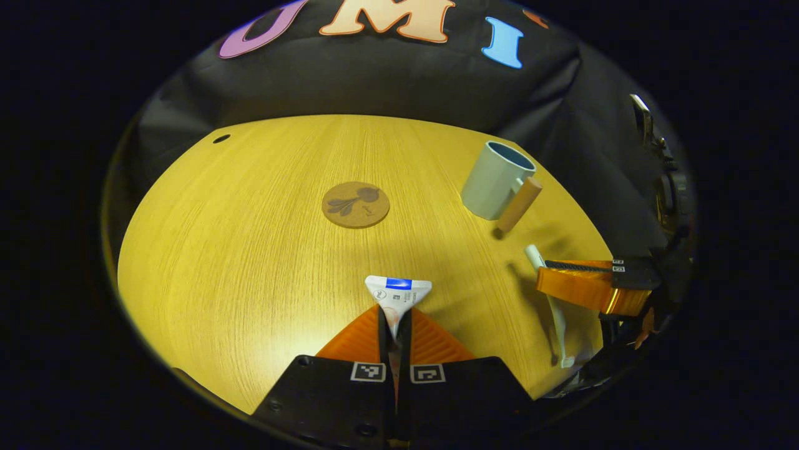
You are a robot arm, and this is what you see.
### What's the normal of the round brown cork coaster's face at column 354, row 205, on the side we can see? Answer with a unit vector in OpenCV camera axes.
[0.18, -0.61, -0.78]

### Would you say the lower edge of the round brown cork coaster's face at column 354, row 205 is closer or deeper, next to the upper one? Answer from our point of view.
closer

